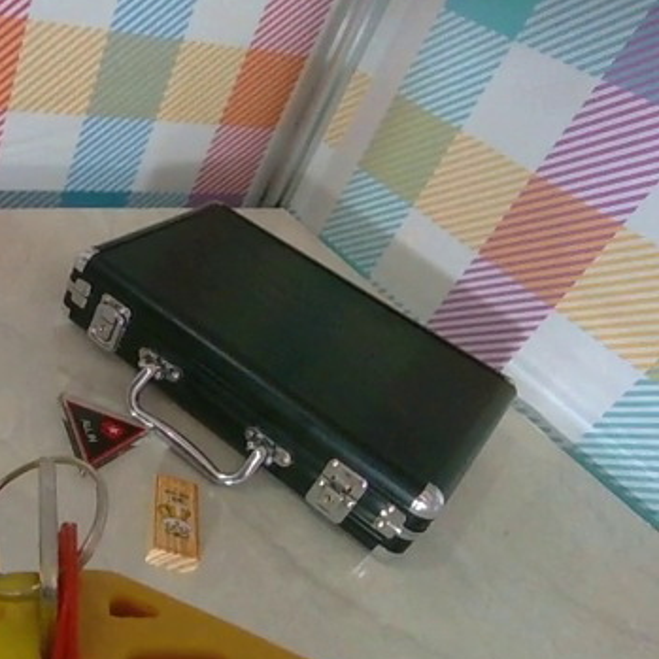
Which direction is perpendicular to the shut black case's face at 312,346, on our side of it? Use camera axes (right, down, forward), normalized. x=0.43, y=-0.77, z=-0.47
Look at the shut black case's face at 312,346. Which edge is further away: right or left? Right.
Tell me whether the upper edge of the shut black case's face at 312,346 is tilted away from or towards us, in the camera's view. Away.
